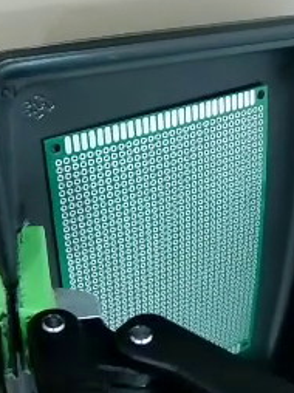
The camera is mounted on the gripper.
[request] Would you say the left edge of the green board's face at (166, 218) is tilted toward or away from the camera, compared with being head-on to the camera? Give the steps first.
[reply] Normal (right, down, forward): x=0.52, y=0.42, z=-0.75
Result: toward
